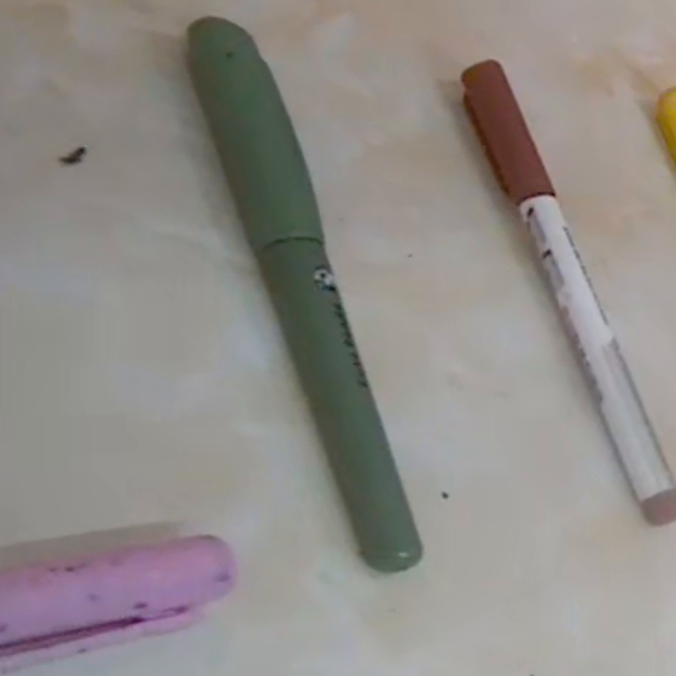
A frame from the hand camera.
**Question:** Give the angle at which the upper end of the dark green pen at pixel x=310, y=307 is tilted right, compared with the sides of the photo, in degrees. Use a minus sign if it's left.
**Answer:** -18

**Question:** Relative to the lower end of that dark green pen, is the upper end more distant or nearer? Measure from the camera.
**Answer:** More distant.

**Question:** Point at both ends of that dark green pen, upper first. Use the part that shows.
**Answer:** x=214, y=17 and x=396, y=569

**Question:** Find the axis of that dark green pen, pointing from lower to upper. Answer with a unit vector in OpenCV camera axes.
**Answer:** (-0.22, -0.90, 0.37)

